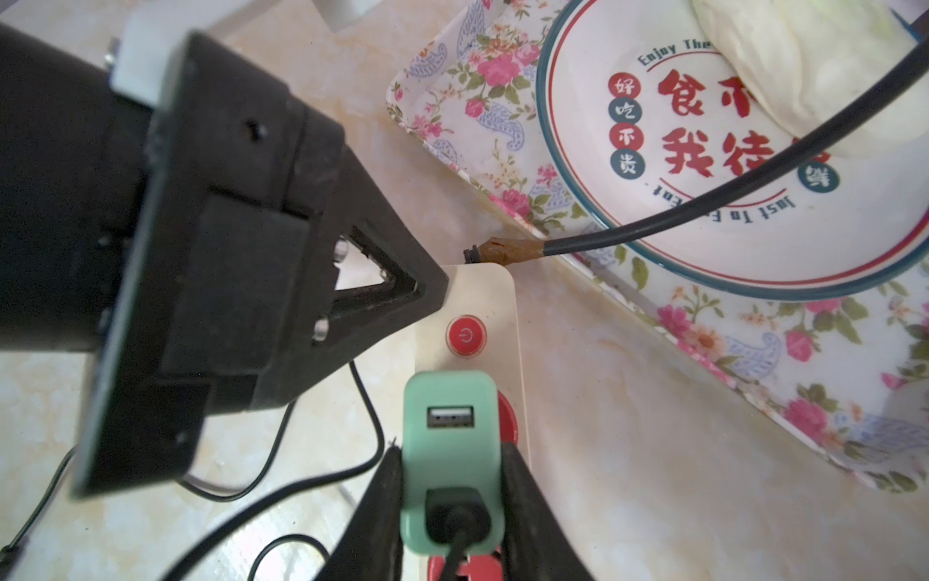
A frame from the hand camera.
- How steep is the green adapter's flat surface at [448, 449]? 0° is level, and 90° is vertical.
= 9 deg.
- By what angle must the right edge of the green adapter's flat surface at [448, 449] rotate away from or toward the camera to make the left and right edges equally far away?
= Turn it away from the camera by 3 deg.
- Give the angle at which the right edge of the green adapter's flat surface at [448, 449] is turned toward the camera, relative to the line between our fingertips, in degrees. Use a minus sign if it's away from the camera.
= 3
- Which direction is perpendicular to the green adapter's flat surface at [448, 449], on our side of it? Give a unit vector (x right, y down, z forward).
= [-0.01, -0.40, -0.91]
